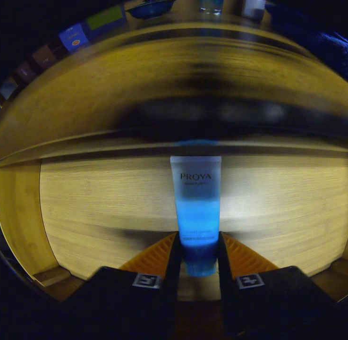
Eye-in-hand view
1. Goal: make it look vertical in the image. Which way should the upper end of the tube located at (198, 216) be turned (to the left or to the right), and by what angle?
turn it 3 deg to the right
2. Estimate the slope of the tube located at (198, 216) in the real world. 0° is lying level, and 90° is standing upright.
16 deg
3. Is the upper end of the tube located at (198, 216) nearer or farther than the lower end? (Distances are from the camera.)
nearer
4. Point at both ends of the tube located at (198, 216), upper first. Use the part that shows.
(195, 155) and (201, 276)
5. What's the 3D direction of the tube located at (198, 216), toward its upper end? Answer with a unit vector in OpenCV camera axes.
x=-0.06, y=-0.99, z=-0.15
